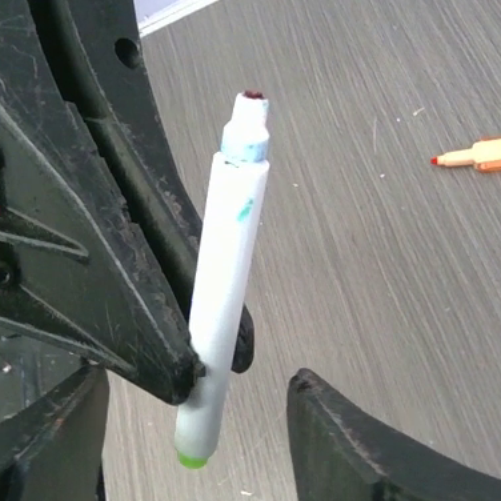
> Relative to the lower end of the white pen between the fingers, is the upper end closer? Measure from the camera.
Yes.
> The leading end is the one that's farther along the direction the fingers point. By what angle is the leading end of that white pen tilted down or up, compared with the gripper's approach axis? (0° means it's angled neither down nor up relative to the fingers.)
74° up.
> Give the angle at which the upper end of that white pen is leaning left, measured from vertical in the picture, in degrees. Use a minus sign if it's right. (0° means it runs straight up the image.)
-8
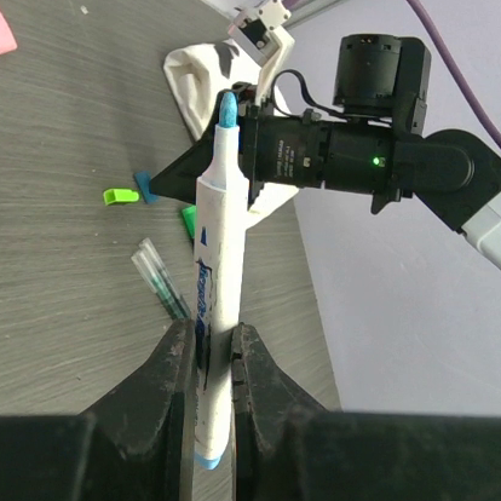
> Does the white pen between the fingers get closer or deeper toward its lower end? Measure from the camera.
Deeper.
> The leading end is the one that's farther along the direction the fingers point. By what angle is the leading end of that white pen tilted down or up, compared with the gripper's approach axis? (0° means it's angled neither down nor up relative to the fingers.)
63° up.
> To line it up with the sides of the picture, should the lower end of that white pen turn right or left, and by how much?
Turn it 3° right.
